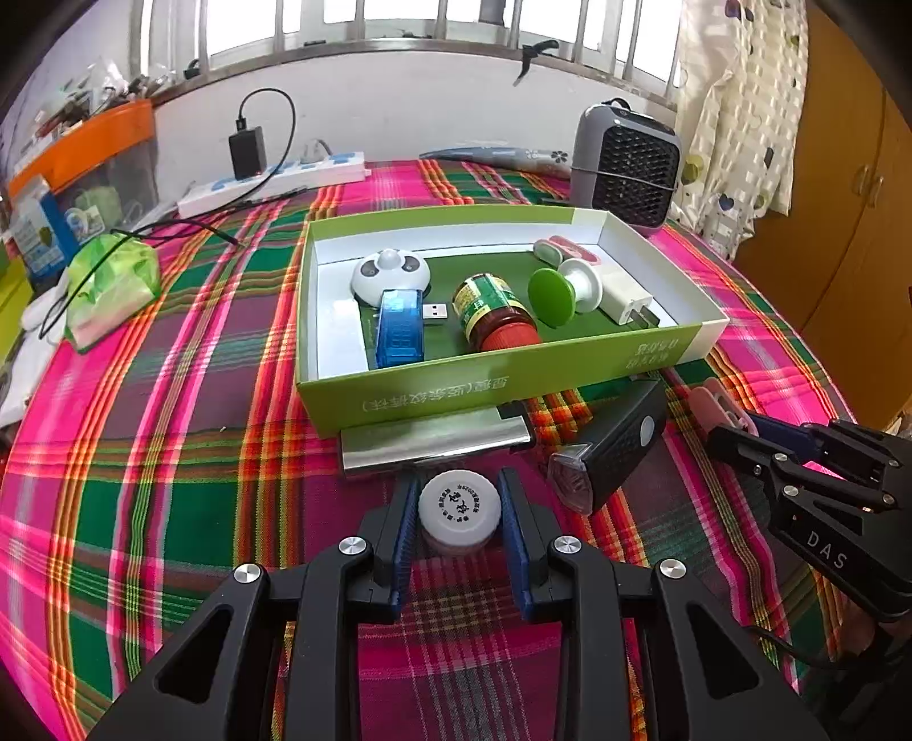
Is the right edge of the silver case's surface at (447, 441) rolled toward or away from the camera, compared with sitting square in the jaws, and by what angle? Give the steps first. Normal (right, down, forward): [0.01, -0.71, -0.70]
Line between the fingertips: [1.00, 0.01, 0.02]
Result: 0°
